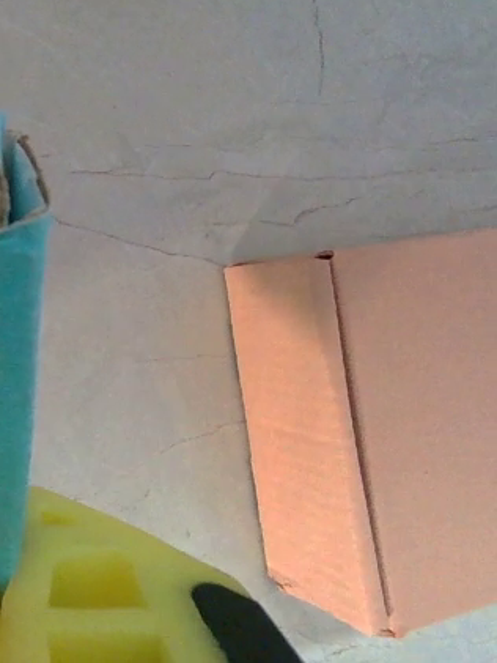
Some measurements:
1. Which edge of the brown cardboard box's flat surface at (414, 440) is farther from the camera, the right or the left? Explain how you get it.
Normal (right, down, forward): [0.59, 0.00, -0.81]
Result: The right edge
